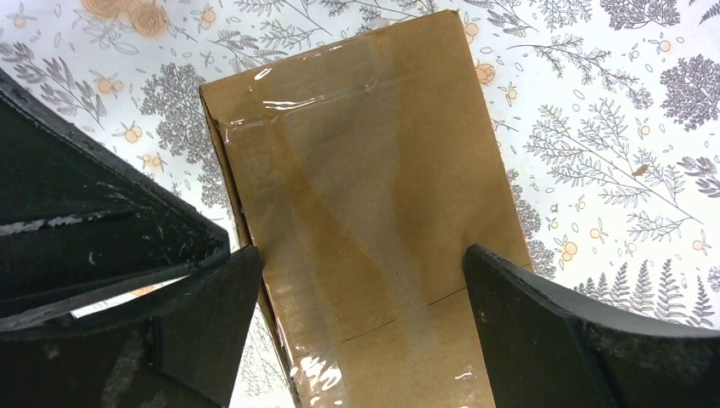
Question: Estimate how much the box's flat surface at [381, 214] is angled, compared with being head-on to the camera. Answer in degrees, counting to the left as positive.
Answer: -5

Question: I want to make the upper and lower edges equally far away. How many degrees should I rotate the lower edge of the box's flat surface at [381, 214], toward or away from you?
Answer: Turn it toward me by 3°.

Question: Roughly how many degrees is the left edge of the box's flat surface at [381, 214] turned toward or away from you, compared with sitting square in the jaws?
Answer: Toward me by 3°.

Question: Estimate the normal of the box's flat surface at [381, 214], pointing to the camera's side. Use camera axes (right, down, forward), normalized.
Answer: [0.03, 0.02, -1.00]

